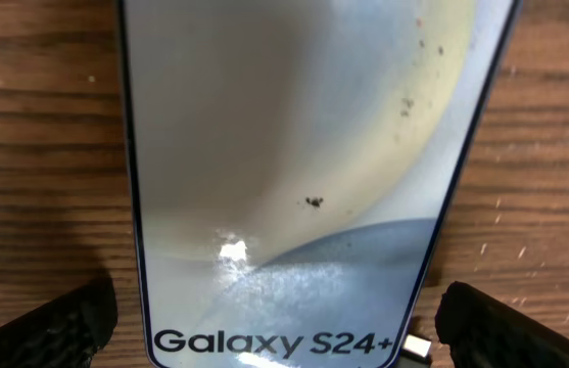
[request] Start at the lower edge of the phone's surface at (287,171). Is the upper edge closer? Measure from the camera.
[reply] Yes
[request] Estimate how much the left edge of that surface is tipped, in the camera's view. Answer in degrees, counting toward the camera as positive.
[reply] 7
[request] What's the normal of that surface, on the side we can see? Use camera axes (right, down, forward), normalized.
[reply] (0.11, 0.42, -0.90)
